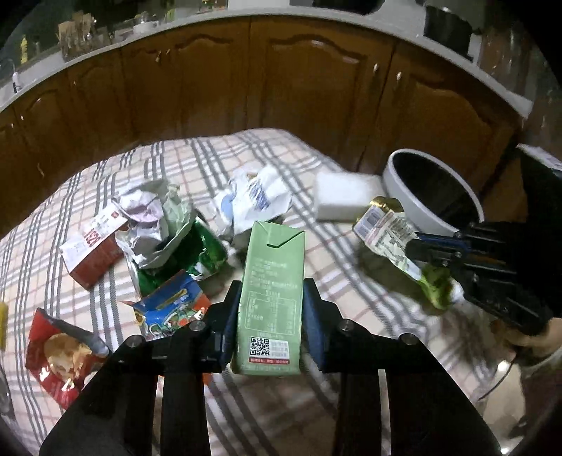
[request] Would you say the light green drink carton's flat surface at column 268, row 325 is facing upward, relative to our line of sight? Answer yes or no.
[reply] yes
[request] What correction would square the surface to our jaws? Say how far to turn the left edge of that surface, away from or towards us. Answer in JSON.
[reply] {"turn": "away", "degrees": 8}
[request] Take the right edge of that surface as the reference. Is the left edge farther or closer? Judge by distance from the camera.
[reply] closer
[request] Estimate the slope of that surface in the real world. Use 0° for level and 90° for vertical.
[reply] 5 deg
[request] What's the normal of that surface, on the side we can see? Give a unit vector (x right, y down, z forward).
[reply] x=0.19, y=-0.64, z=-0.74
